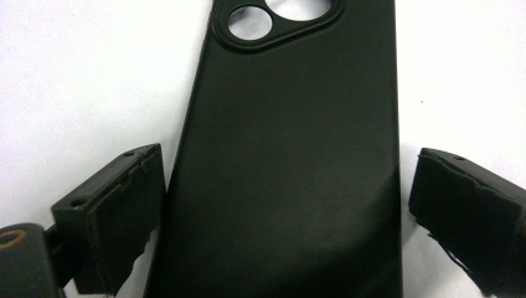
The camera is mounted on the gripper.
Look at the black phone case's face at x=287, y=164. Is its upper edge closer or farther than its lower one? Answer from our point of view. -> farther
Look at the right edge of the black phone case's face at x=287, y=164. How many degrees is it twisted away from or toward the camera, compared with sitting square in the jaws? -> 3 degrees toward
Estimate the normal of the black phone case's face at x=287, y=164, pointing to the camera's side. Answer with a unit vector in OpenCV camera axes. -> x=-0.05, y=-0.25, z=-0.97
